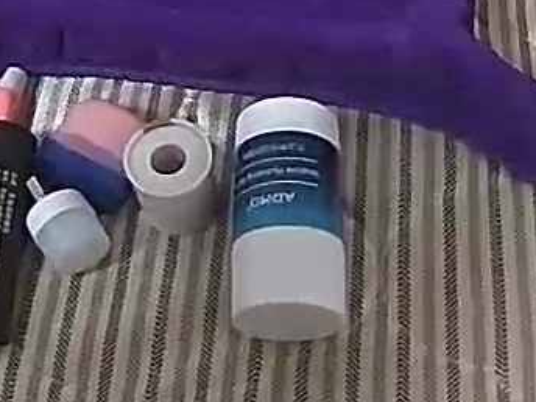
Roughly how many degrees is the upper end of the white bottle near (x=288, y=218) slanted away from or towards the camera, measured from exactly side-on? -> away by 25 deg
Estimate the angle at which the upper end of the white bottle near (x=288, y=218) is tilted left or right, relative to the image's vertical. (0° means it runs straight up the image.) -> left by 3 deg
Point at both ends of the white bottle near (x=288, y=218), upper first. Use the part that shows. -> (x=283, y=97) and (x=293, y=339)
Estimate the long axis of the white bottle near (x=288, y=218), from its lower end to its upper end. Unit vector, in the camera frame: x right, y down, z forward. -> [-0.02, -0.90, 0.44]
